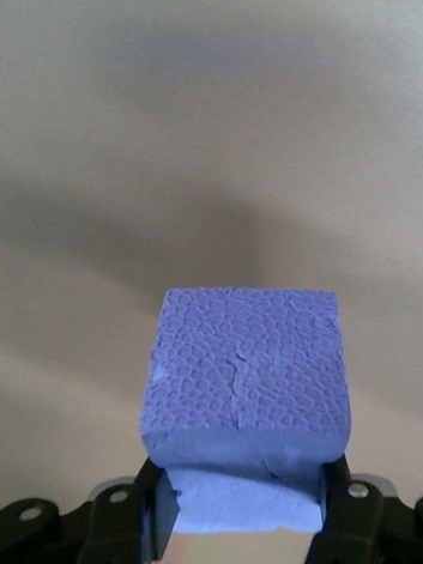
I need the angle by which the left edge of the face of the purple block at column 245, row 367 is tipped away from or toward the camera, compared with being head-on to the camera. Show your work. Normal (right, down, forward): [-0.09, -0.76, -0.64]
Result: away from the camera by 4°
